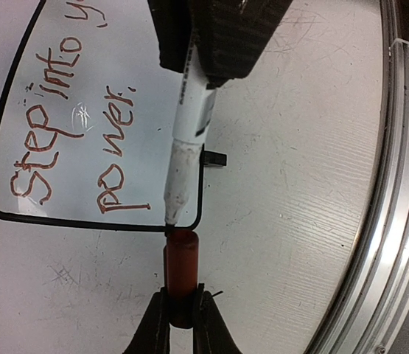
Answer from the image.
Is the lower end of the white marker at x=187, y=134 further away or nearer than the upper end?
Further away
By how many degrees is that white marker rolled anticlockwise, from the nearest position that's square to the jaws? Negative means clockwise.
-10
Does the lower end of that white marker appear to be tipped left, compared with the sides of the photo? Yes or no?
Yes
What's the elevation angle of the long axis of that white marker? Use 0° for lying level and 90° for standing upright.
33°
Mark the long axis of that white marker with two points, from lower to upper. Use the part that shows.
x=172, y=225 and x=203, y=42
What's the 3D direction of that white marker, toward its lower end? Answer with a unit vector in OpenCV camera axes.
(-0.19, 0.89, 0.42)
